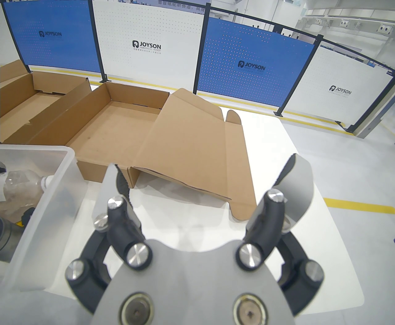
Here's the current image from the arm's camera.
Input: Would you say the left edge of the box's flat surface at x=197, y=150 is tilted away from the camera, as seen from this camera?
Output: No
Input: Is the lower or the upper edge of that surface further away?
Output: Upper
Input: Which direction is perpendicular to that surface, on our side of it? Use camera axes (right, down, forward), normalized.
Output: x=0.43, y=-0.58, z=-0.69
